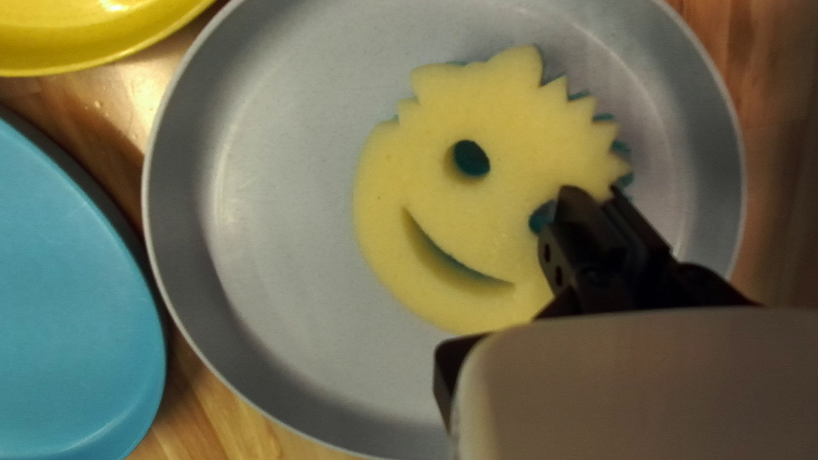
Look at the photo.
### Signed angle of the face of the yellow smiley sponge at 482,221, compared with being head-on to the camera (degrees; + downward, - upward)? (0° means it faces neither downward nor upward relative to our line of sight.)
16

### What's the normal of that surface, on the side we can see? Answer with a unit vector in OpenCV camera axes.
[-0.22, 0.30, -0.93]

